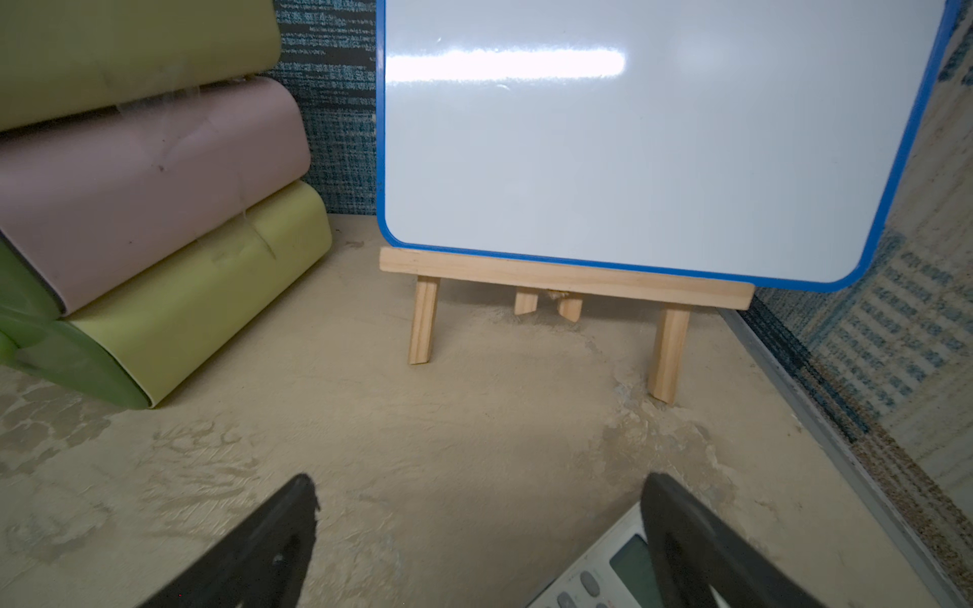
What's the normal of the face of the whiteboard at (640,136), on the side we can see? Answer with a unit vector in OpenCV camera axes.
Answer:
x=-0.09, y=0.27, z=-0.96
